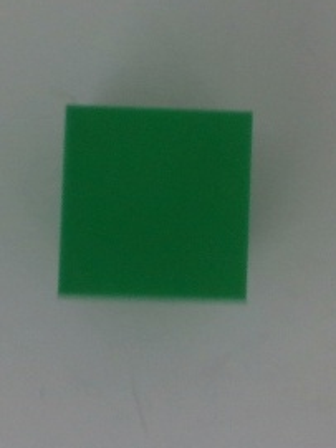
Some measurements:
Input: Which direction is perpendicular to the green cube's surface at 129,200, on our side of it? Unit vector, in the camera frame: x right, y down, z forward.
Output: (0.20, 0.14, -0.97)
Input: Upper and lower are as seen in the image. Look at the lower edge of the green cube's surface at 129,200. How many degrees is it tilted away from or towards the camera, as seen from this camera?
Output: 6° away.
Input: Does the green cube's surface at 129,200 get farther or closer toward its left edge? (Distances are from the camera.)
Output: Closer.
